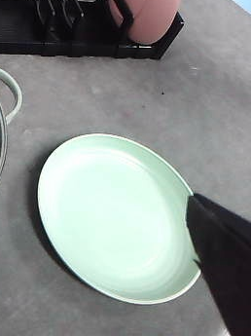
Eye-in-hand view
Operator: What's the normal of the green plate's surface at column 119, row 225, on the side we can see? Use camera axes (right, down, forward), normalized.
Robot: x=0.42, y=-0.53, z=-0.74
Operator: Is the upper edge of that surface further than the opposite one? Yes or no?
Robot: yes
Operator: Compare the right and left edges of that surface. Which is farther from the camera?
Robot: the right edge
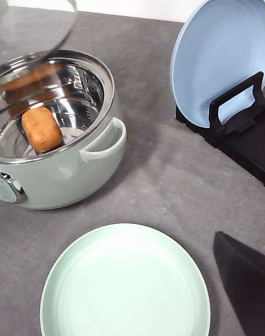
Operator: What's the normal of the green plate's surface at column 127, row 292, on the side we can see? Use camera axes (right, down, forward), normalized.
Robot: x=-0.09, y=-0.57, z=-0.82
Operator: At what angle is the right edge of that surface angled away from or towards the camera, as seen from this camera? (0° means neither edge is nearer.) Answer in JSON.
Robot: {"direction": "towards", "degrees": 6}
